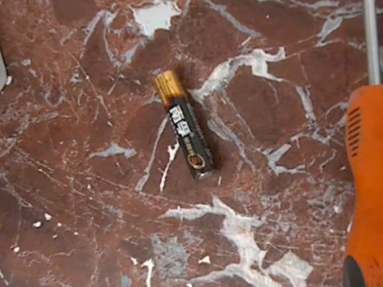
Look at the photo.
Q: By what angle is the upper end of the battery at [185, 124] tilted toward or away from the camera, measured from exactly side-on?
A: Away by 18 degrees.
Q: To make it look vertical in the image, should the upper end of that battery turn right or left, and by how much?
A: Turn it right by 21 degrees.
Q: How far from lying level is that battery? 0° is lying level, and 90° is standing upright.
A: 0 degrees.
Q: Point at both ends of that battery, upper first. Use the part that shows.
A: [164, 71] and [205, 177]
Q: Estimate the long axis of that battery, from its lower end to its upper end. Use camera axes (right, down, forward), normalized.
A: [-0.37, -0.89, 0.27]
